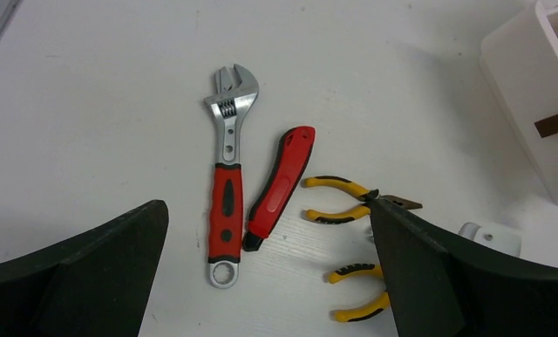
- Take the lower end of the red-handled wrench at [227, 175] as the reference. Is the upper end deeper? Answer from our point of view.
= yes
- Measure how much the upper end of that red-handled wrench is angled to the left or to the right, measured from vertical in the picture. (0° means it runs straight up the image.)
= right by 2°
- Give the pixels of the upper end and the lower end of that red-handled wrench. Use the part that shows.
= [231, 64] and [224, 287]
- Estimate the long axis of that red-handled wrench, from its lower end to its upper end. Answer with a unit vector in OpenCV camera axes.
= (-0.01, -0.97, 0.25)
